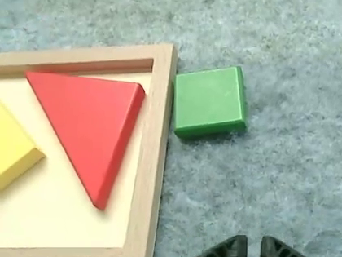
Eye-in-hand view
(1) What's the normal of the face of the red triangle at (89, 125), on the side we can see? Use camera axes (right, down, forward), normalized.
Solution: [-0.32, -0.49, -0.82]
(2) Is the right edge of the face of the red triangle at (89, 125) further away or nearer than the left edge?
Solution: nearer
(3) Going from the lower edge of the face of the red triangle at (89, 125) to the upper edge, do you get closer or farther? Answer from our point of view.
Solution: farther
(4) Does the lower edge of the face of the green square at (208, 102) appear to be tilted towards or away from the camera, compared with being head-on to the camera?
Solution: towards
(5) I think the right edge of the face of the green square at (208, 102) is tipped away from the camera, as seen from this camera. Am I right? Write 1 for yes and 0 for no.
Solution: 0
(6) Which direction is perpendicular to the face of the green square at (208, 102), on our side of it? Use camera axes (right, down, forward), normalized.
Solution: [-0.33, -0.48, -0.81]
